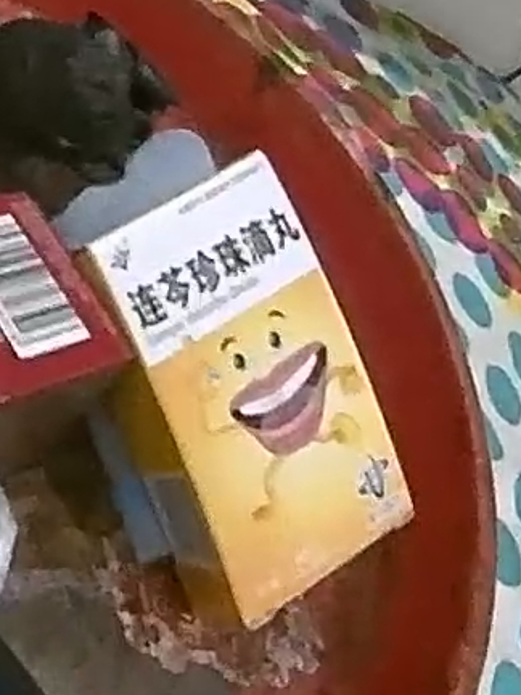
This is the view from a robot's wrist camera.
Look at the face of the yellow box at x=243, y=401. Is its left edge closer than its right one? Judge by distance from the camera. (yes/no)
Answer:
yes
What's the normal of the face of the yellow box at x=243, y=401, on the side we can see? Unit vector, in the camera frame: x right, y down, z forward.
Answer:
[0.42, -0.14, -0.89]
